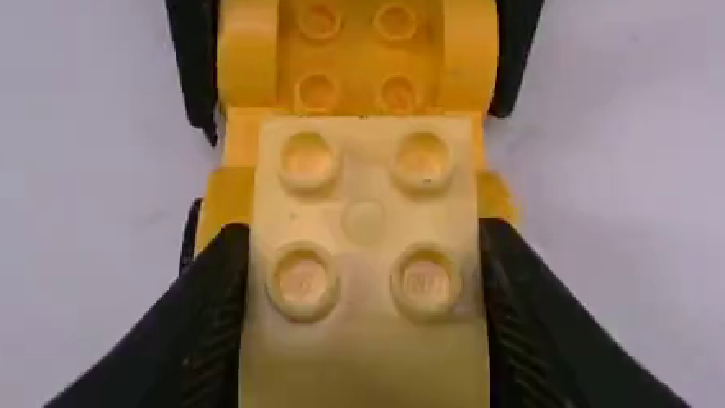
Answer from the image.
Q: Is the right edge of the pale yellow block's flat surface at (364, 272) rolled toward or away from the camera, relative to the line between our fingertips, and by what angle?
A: away by 3°
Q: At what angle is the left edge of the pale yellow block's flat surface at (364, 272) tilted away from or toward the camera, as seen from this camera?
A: toward by 2°
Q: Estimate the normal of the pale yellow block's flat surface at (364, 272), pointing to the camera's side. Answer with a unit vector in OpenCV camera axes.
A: (0.03, -0.16, -0.99)
